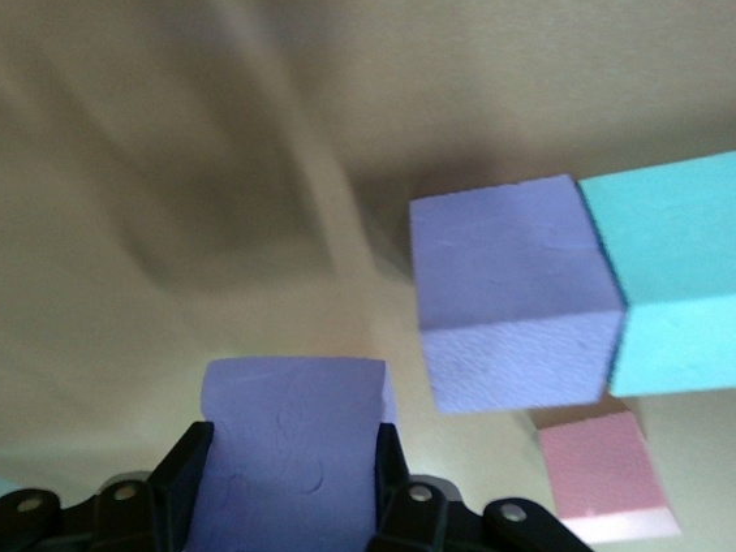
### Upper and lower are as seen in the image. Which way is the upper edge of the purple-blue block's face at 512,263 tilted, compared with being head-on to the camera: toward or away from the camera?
Away from the camera

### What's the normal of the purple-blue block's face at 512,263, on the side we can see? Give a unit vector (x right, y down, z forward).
x=-0.19, y=-0.62, z=-0.76

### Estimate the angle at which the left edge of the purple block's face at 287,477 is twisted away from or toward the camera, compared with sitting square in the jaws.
Away from the camera by 10 degrees

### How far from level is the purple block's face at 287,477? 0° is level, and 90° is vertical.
90 degrees

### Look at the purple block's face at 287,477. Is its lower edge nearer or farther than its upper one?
Nearer

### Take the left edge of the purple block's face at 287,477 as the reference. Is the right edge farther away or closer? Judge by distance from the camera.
Closer

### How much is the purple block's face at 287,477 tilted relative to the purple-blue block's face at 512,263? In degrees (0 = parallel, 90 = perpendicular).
5 degrees

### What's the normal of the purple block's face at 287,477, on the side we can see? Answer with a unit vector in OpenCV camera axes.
x=-0.12, y=-0.65, z=-0.75

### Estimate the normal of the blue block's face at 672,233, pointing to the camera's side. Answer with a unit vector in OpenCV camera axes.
x=-0.23, y=-0.63, z=-0.74

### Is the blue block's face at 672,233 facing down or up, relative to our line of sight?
Up

